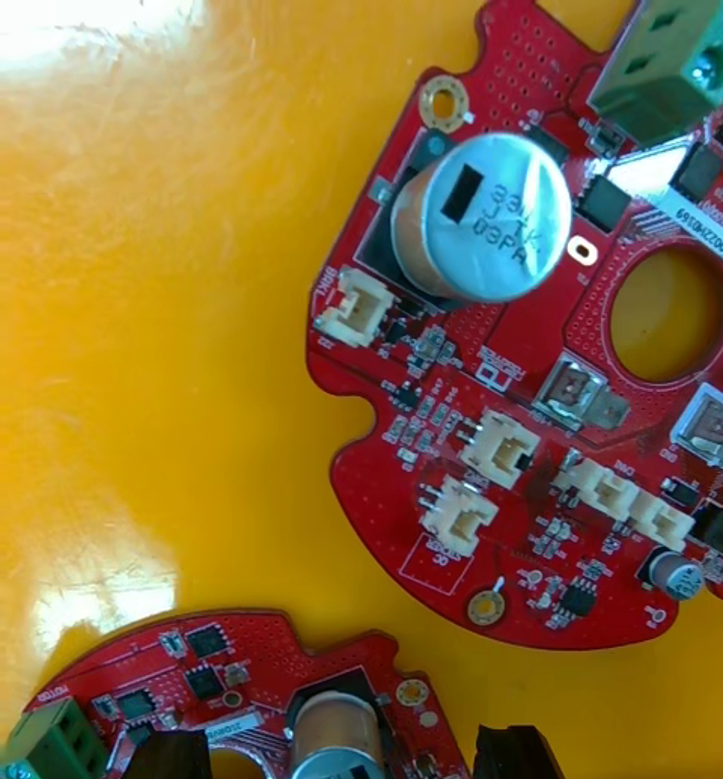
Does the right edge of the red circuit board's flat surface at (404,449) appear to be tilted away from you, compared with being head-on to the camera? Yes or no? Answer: Yes
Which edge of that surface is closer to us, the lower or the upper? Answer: The upper edge
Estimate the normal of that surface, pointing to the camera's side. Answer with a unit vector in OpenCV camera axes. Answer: (0.17, 0.16, -0.97)
